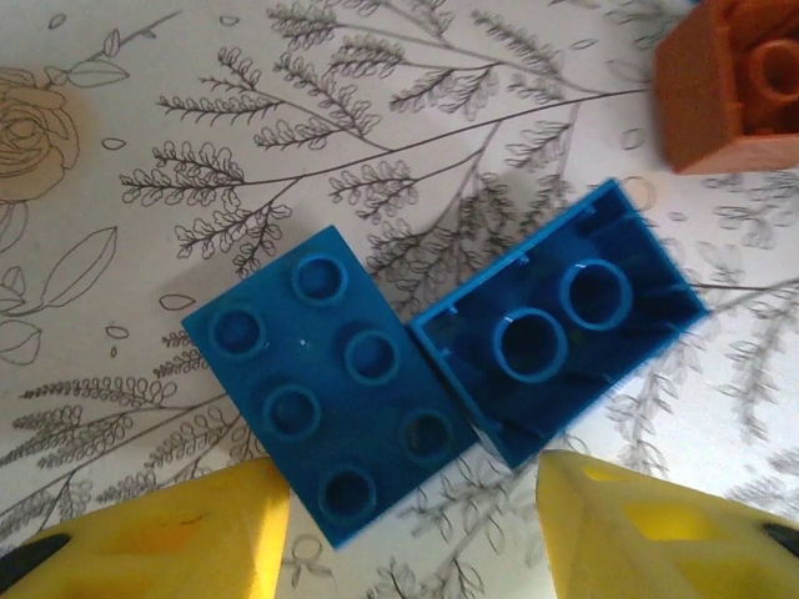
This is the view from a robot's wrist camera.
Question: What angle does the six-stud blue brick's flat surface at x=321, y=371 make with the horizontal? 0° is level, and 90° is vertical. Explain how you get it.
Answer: Normal (right, down, forward): [0.09, -0.09, -0.99]
Up: [0.10, -0.11, -0.99]
Result: 1°

